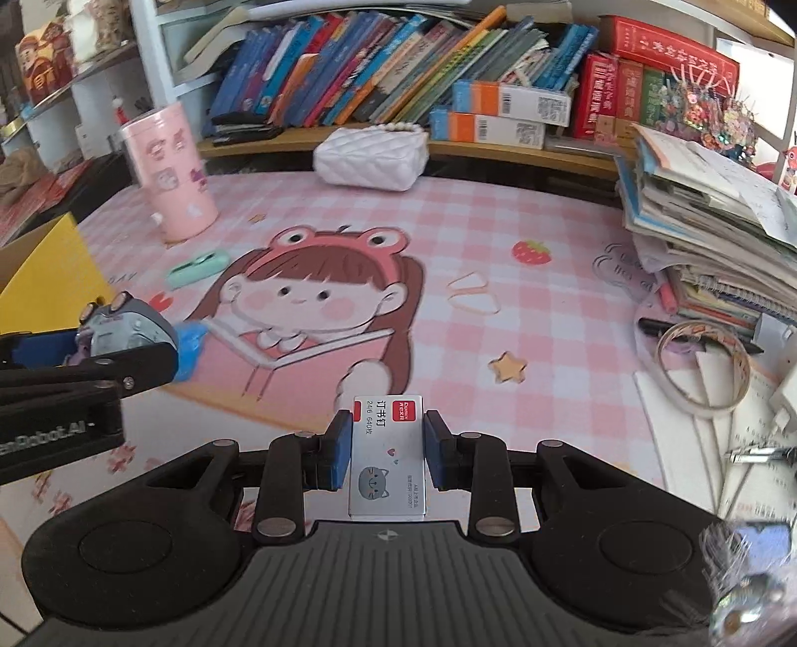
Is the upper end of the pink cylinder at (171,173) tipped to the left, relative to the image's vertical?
Yep

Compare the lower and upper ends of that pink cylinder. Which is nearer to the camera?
The upper end

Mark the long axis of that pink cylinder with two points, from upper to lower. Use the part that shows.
(151,111) and (194,235)

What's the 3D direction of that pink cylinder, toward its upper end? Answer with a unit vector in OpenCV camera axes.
x=-0.05, y=-0.71, z=-0.70

